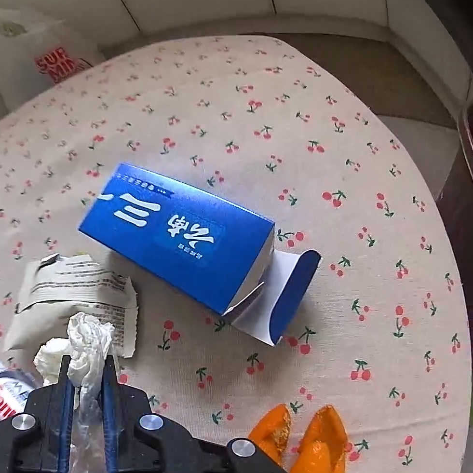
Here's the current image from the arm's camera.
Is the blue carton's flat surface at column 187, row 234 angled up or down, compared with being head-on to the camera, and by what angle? 28 degrees up
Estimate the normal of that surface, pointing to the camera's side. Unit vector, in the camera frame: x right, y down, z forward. [-0.07, -0.46, -0.89]
